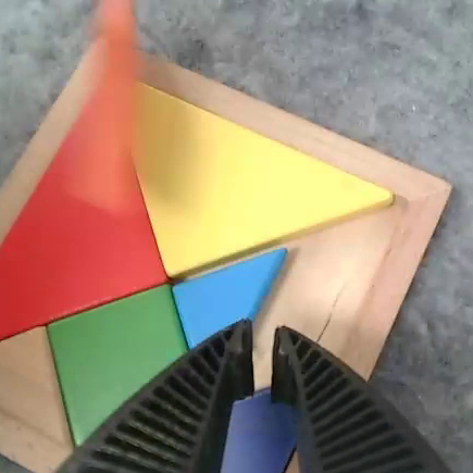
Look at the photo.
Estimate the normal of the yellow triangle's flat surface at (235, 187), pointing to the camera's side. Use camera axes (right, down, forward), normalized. (-0.18, -0.27, -0.95)
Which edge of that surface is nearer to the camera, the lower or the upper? lower
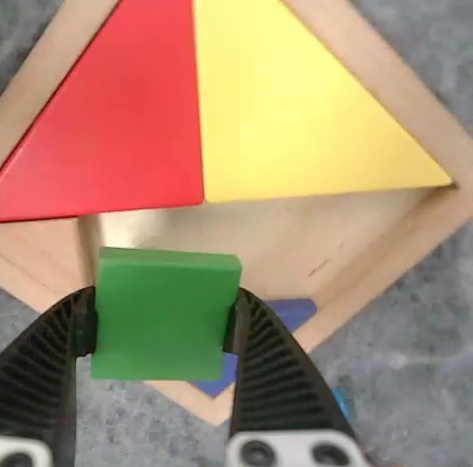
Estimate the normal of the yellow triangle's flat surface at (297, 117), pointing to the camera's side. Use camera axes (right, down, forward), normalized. (0.14, 0.37, -0.92)
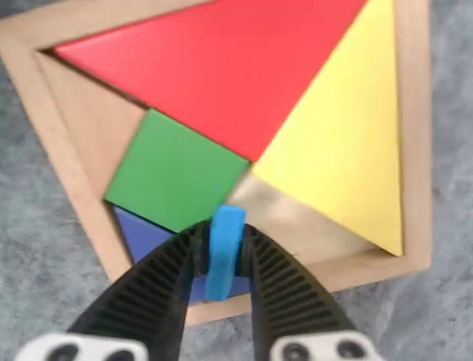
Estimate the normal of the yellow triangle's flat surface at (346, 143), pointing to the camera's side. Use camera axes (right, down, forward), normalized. (0.12, 0.35, -0.93)
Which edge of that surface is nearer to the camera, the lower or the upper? upper
